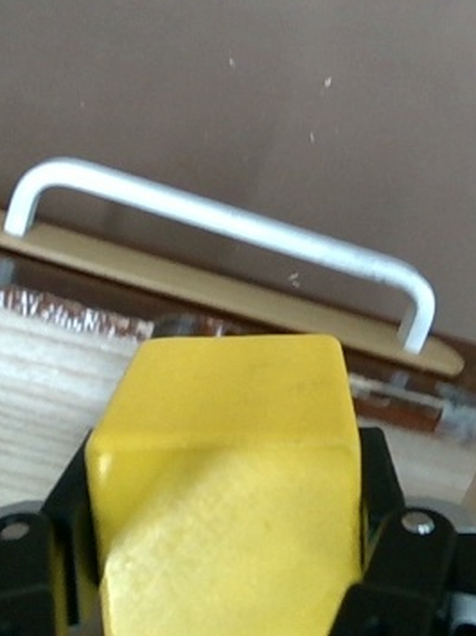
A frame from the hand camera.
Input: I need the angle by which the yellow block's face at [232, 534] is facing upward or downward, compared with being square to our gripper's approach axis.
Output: Downward by 2°
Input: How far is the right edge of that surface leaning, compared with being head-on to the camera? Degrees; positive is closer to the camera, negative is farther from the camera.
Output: 4
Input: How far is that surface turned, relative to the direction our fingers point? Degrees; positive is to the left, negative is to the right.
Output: 1
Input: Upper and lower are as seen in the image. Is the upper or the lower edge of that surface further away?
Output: The lower edge
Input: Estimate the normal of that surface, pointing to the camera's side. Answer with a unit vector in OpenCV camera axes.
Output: [-0.06, 0.30, -0.95]
